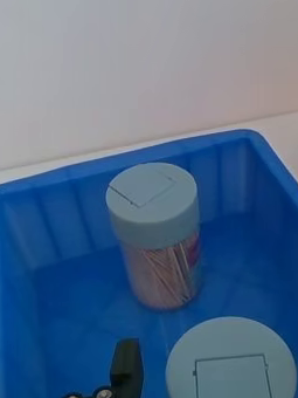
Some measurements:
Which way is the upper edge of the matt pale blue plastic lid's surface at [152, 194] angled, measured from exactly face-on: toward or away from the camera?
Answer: away from the camera
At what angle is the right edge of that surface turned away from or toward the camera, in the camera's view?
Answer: 6° toward the camera
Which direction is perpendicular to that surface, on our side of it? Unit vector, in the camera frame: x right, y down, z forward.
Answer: x=-0.08, y=-0.71, z=-0.70
